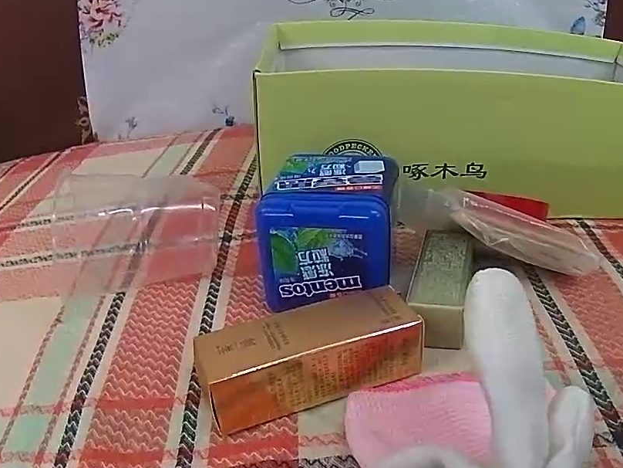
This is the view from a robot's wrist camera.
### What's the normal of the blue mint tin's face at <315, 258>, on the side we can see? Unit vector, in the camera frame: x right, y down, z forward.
(-0.21, 0.49, -0.85)

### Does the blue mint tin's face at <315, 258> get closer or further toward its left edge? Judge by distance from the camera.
Further.

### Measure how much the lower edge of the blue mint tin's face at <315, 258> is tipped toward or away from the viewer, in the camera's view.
Away by 32°.

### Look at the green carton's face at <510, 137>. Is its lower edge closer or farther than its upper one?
Farther.

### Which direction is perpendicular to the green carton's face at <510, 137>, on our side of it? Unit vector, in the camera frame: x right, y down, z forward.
(0.03, 0.51, -0.86)

